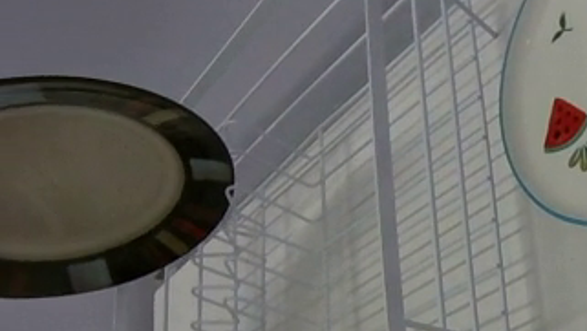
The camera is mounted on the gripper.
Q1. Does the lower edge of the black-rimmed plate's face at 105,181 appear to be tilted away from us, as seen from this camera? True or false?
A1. true

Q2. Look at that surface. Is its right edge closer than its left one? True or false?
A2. false

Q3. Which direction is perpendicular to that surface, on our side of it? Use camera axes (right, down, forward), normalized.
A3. [0.24, 0.67, -0.70]

